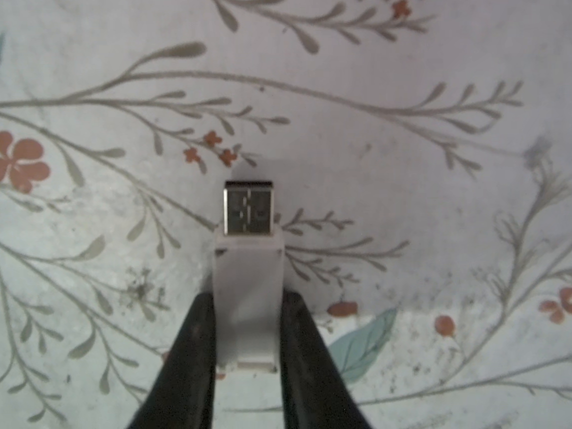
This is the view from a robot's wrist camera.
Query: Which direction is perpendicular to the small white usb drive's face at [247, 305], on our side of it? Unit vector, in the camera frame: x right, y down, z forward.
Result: x=0.09, y=0.51, z=-0.86
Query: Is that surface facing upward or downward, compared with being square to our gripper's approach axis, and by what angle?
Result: 10° up
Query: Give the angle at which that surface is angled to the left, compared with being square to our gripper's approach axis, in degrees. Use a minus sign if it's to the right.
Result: 0
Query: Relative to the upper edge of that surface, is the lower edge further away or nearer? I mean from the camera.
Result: Further away
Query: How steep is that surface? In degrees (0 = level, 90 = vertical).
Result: 3°
